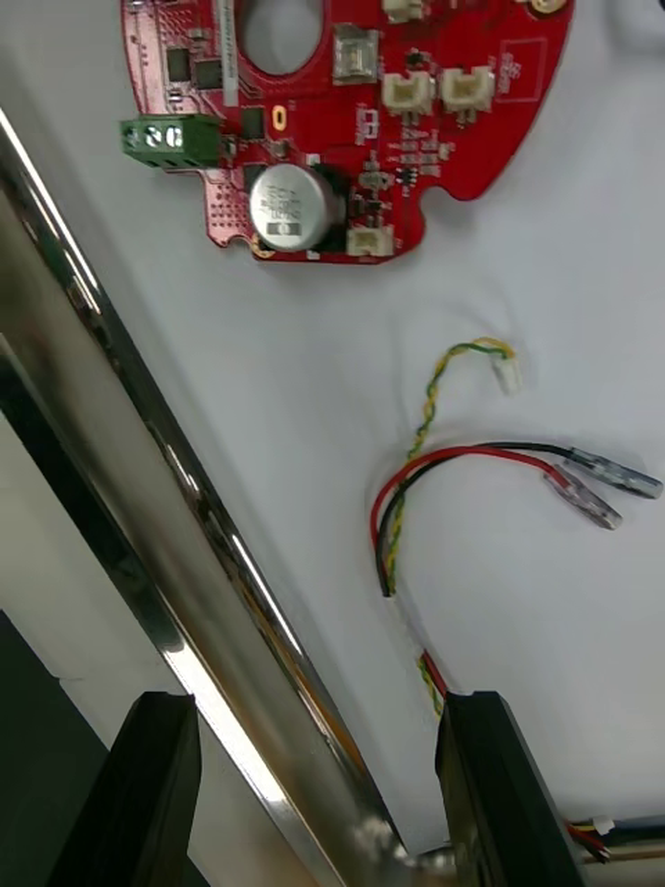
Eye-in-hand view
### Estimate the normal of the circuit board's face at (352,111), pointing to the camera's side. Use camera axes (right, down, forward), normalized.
(-0.32, 0.38, -0.87)

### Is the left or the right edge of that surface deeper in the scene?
Left.

